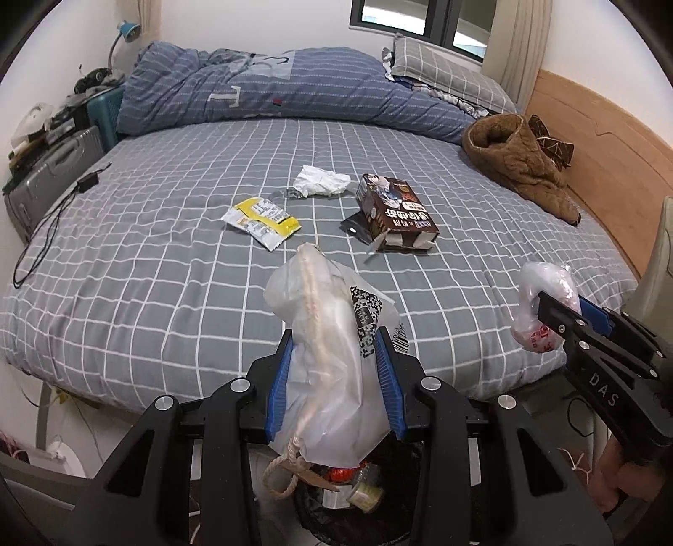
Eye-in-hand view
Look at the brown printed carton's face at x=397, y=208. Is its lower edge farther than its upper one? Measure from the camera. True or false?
False.
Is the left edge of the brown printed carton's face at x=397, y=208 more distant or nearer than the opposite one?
Nearer.
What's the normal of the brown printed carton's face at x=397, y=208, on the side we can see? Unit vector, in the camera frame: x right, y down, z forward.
[0.16, -0.61, -0.77]
